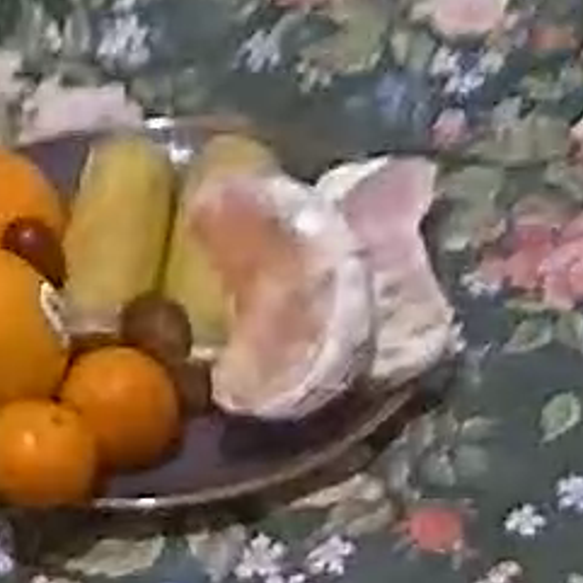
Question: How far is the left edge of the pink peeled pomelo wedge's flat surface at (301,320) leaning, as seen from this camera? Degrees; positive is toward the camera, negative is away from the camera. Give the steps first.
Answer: Normal (right, down, forward): [-0.33, -0.55, -0.77]
Result: -22

